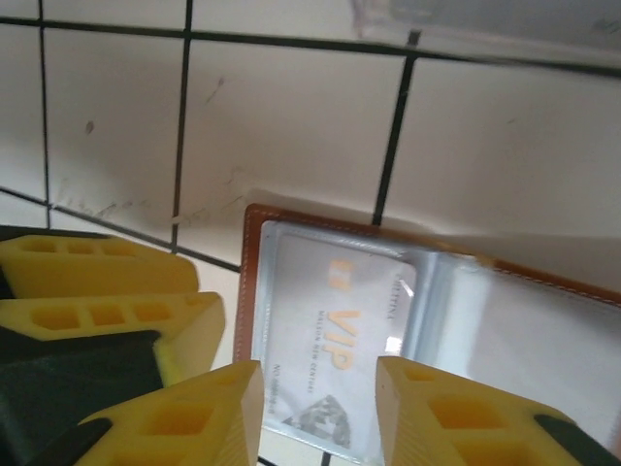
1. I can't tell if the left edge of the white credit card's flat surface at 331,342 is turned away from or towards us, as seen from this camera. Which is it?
Away.
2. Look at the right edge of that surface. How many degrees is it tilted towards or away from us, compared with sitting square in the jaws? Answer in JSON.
{"direction": "towards", "degrees": 23}
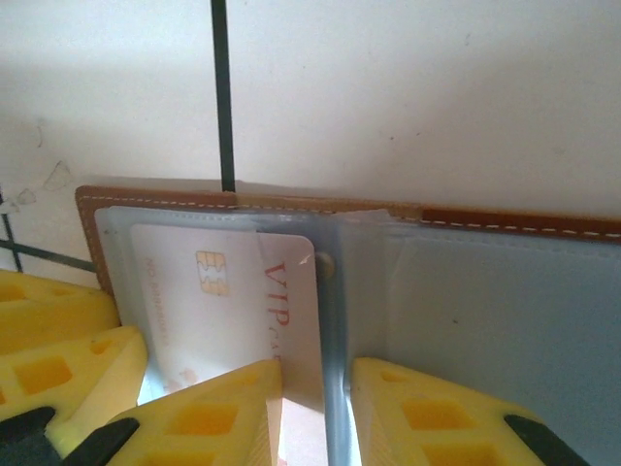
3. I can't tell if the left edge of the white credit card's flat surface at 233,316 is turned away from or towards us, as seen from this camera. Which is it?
Away.
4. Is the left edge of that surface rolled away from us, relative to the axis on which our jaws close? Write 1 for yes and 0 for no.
1
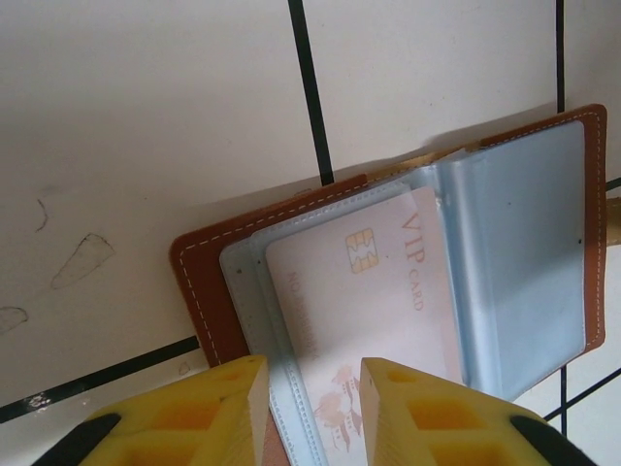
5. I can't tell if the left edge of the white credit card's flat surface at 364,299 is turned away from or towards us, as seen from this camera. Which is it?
Towards.
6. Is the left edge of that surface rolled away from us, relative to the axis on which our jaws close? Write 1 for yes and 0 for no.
0
